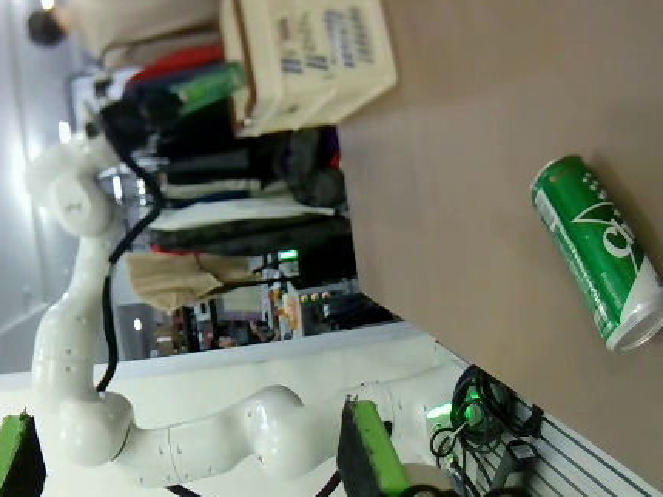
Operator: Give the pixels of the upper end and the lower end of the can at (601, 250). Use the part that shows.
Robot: (552, 161) and (641, 344)
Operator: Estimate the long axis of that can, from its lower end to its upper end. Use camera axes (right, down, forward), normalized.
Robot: (-0.18, -0.79, 0.59)
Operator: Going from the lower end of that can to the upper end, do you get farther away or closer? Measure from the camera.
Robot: farther away
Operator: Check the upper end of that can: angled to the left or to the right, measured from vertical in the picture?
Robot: left
